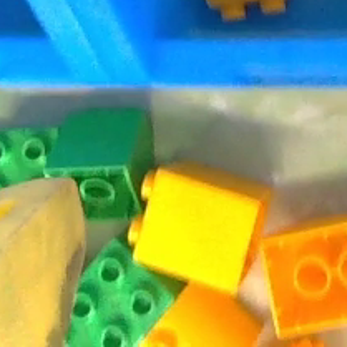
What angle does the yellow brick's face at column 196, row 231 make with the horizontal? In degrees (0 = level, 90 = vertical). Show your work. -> Normal (right, down, forward): x=-0.28, y=0.14, z=-0.95
Up: x=-0.28, y=0.15, z=-0.95
Result: 1°
